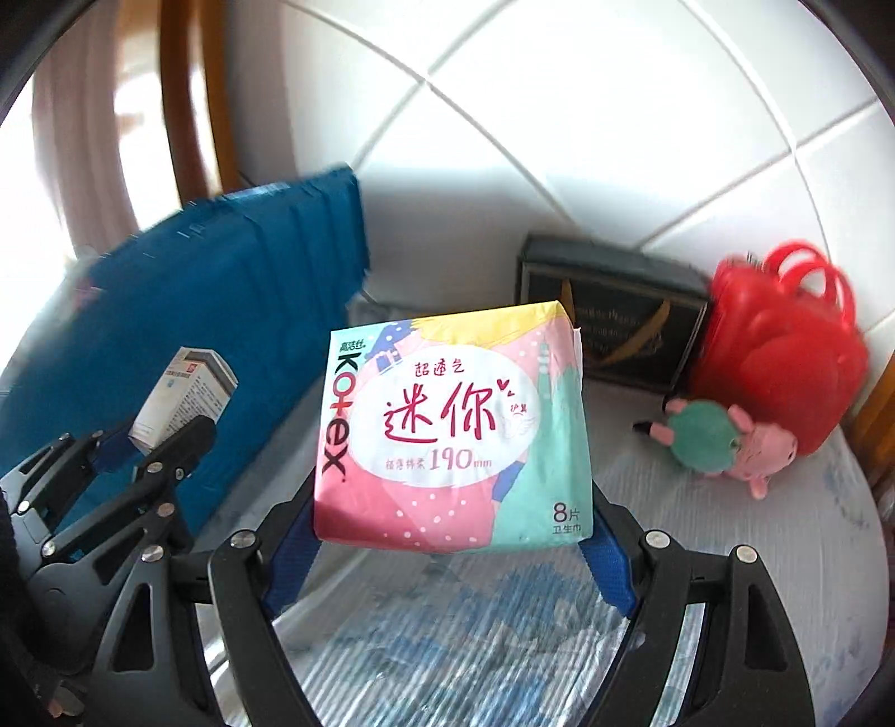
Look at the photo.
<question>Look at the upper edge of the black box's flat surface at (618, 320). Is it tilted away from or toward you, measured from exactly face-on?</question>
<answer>Toward</answer>
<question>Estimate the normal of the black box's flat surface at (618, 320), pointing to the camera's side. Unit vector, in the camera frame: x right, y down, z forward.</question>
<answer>x=-0.34, y=0.59, z=-0.73</answer>
